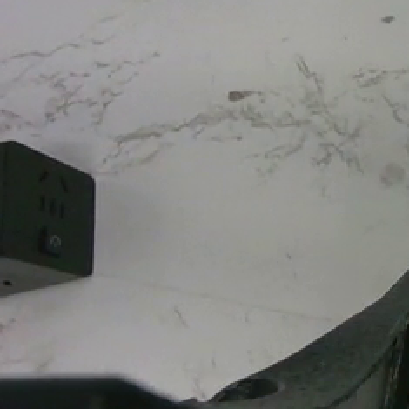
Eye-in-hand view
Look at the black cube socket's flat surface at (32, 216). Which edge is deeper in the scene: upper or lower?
upper
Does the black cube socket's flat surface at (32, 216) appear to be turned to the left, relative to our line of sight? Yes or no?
no
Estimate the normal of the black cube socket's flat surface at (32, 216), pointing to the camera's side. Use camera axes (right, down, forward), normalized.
(0.86, -0.19, -0.47)
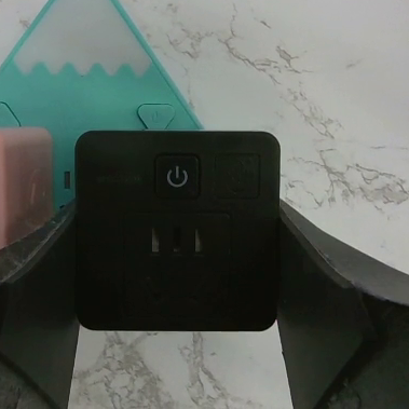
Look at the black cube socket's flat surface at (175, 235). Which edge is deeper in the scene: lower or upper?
lower
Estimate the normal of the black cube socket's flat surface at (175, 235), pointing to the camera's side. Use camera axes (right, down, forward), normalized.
(0.06, 0.14, -0.99)
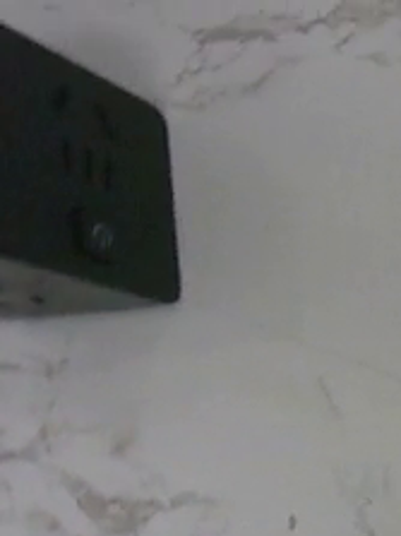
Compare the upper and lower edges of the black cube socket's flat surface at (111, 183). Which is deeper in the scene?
upper
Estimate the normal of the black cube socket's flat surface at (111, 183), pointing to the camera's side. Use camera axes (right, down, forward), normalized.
(0.77, -0.13, -0.63)
